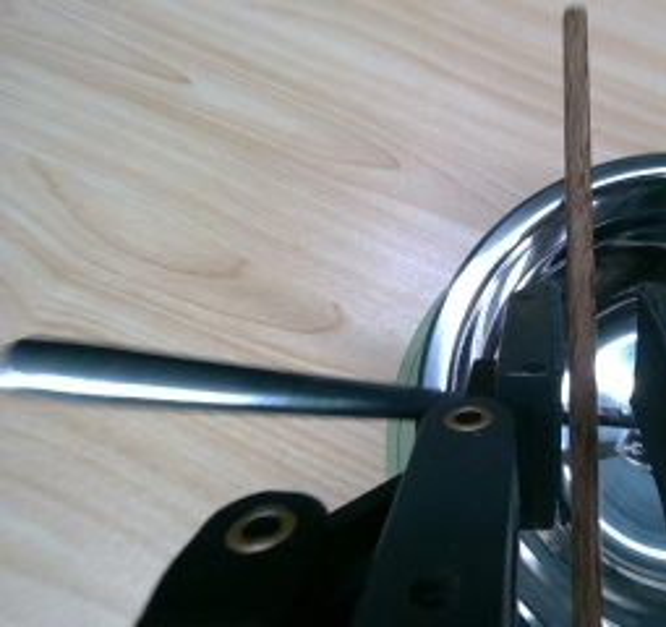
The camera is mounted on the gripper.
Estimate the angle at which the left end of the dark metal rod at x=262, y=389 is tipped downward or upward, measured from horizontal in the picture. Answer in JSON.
{"direction": "up", "degrees": 5}

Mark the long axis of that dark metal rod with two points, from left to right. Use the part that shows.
x=0, y=365 and x=454, y=408

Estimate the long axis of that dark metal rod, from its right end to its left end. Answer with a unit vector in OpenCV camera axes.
x=-0.97, y=-0.17, z=-0.19

